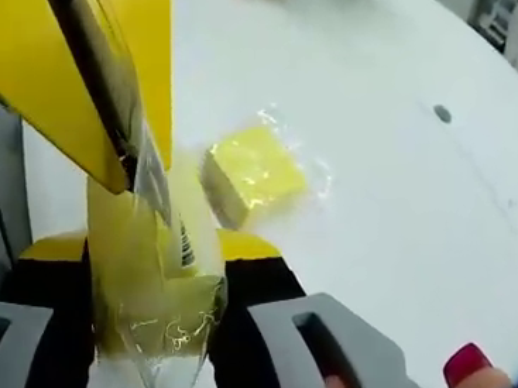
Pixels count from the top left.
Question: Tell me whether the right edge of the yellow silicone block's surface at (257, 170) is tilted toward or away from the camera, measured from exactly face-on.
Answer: away

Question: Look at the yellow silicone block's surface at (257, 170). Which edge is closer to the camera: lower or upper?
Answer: lower

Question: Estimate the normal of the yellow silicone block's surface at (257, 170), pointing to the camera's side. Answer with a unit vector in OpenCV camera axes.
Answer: [0.21, -0.48, -0.85]

